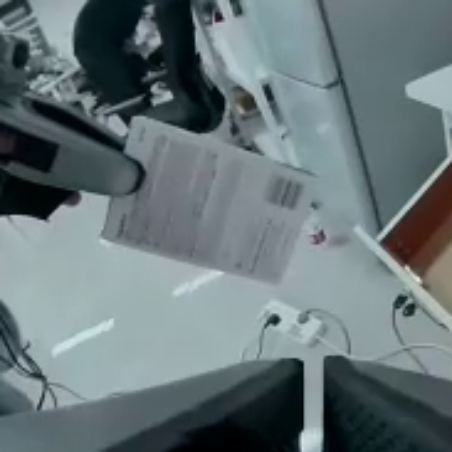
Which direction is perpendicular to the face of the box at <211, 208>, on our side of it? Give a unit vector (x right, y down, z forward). [0.02, 0.32, -0.95]
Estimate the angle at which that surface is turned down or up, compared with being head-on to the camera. 16 deg down
